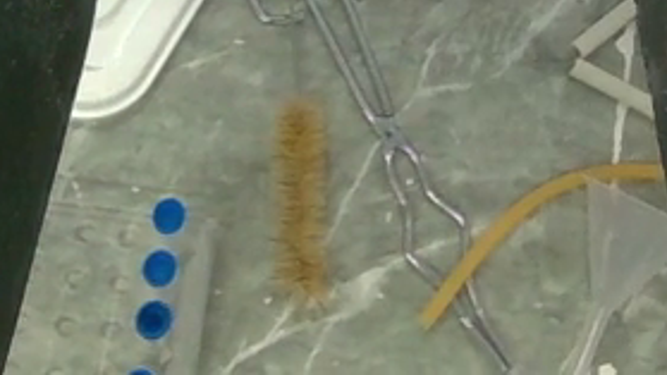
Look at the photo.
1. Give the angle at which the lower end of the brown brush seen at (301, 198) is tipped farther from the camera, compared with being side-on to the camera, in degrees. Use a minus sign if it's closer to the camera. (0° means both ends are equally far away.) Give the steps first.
Ends: lower (301, 305); upper (301, 98)
Axis, upper to lower (right, down, forward): (0.02, 0.99, -0.13)
Result: -7
